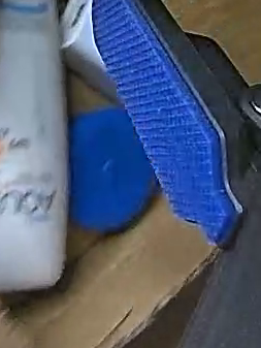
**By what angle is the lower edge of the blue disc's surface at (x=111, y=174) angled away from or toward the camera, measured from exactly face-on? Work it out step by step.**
Normal (right, down, forward): [0.56, 0.04, -0.83]
Result: 3 degrees away

